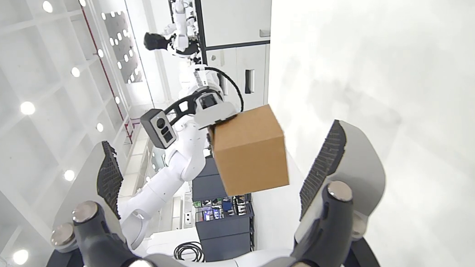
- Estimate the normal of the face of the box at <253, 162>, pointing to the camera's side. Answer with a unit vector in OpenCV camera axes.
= x=0.10, y=0.54, z=-0.83
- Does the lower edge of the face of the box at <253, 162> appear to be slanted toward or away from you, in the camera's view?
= away from me
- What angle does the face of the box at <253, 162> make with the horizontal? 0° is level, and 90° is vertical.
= 85 deg
